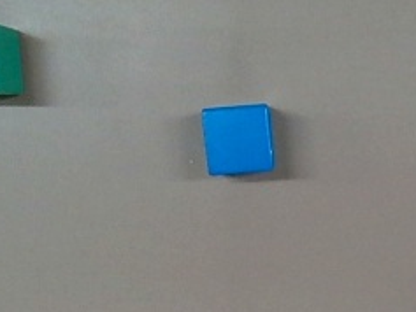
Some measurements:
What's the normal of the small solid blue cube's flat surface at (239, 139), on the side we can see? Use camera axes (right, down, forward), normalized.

x=-0.13, y=0.09, z=-0.99

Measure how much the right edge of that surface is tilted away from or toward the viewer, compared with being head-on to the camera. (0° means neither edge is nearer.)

5 degrees toward

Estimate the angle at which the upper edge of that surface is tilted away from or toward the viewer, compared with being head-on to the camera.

4 degrees toward

